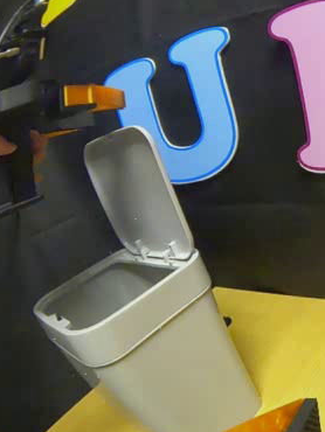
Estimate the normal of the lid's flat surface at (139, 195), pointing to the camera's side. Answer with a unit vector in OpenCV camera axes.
x=-0.72, y=0.45, z=-0.52
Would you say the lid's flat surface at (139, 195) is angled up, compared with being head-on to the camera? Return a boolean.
False
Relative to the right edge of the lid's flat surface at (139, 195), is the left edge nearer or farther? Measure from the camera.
Farther.
